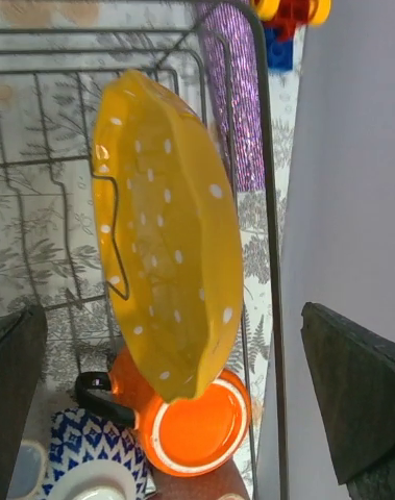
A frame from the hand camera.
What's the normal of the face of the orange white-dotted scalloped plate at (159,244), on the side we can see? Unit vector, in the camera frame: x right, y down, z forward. [-0.88, 0.18, -0.44]
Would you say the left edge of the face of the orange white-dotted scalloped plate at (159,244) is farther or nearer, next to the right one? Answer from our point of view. farther
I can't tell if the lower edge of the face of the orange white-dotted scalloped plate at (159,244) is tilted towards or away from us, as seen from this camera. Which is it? away
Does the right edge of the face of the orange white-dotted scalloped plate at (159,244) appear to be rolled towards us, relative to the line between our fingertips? yes
